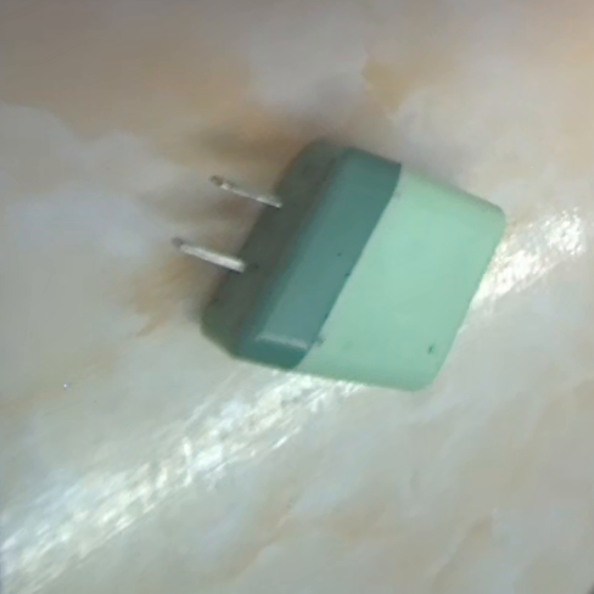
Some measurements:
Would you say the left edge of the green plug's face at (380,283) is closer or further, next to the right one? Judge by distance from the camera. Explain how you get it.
Normal (right, down, forward): [0.36, 0.26, -0.90]
Result: closer
